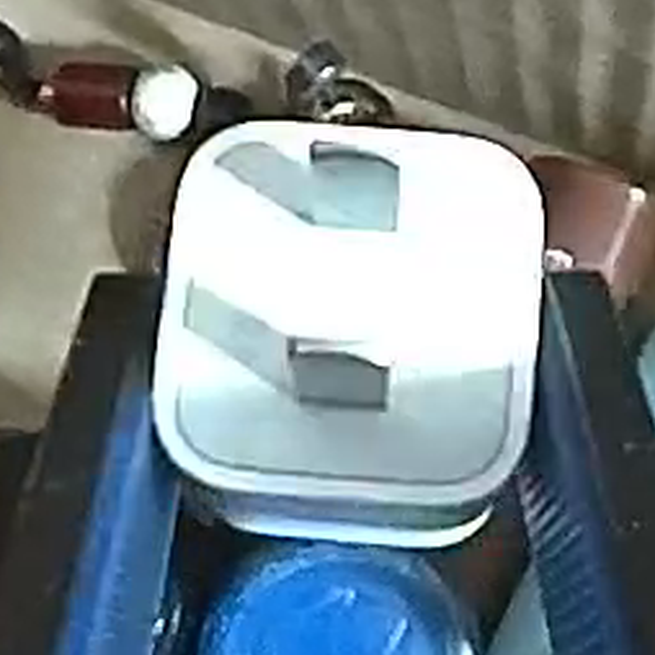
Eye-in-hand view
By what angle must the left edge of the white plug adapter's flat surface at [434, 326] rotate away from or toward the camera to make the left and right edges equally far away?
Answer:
turn it toward the camera by 2°
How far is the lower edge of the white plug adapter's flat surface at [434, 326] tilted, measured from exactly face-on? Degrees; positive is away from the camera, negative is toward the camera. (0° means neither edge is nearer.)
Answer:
-7
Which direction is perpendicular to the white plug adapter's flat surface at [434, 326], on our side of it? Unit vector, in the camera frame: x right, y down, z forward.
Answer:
[-0.09, -0.13, -0.99]
